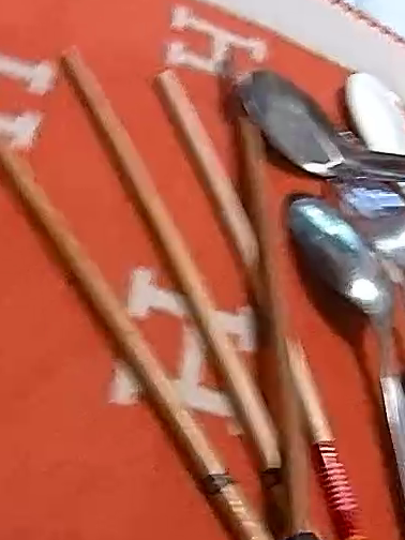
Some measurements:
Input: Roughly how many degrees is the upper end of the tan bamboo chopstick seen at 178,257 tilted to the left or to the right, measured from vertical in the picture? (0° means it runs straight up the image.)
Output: to the left by 27 degrees
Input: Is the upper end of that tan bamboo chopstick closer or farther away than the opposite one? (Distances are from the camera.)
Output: farther away
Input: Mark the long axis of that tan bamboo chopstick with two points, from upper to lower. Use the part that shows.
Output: 66,51 and 276,470
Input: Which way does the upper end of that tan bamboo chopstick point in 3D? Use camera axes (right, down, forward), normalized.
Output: (-0.43, -0.87, 0.25)
